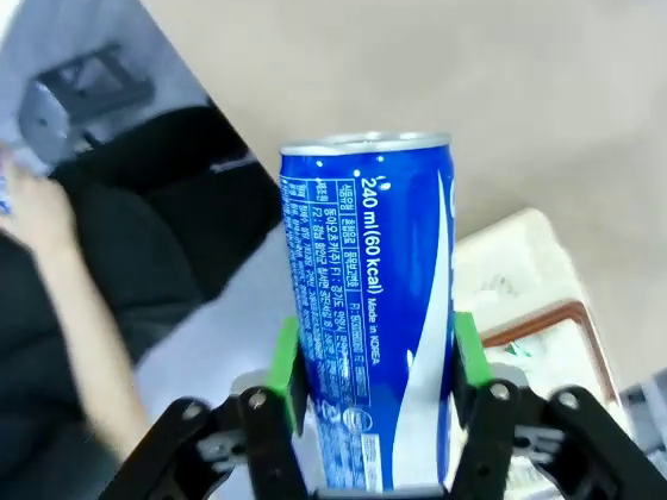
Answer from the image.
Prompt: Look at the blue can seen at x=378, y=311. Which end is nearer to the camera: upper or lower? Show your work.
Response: Ends: upper x=365, y=133; lower x=392, y=490
Axis, lower to upper (right, down, forward): [-0.09, -0.96, -0.25]
Result: Upper

